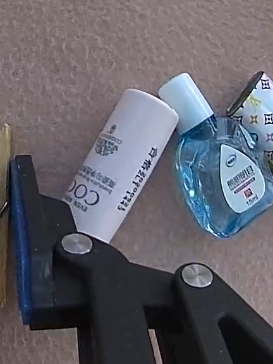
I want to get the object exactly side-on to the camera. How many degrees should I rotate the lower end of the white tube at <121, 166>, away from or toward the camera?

Turn it 5 degrees away from the camera

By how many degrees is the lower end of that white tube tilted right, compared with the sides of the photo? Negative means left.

-28

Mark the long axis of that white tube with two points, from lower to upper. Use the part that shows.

<83, 233> and <156, 96>

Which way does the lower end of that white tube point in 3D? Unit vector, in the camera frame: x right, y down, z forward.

[-0.46, 0.89, -0.06]

